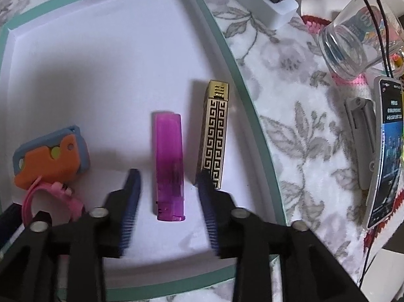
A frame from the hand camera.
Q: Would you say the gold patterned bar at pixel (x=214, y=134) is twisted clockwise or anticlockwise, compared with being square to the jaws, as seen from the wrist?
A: Clockwise.
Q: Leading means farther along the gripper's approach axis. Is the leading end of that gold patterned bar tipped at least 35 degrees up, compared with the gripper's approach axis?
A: Yes.
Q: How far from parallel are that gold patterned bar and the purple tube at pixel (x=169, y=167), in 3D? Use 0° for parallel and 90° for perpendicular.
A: 10 degrees.
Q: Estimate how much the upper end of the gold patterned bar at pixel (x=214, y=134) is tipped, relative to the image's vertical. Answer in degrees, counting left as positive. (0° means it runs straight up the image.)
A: -4
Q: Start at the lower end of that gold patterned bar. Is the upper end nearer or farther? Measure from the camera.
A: Farther.
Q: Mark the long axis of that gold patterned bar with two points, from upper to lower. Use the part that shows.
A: (x=216, y=80) and (x=208, y=188)
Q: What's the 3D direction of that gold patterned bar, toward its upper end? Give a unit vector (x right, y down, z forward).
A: (0.09, -0.98, 0.15)
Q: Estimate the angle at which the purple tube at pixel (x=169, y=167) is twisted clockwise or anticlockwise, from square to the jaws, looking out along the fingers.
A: 3 degrees anticlockwise.
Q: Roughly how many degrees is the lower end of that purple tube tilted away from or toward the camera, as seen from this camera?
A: 4 degrees toward the camera.
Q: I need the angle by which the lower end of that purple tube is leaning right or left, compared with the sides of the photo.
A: 3 degrees right.
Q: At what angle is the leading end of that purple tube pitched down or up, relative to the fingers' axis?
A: 59 degrees up.
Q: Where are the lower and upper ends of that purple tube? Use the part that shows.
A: (x=171, y=221) and (x=166, y=112)
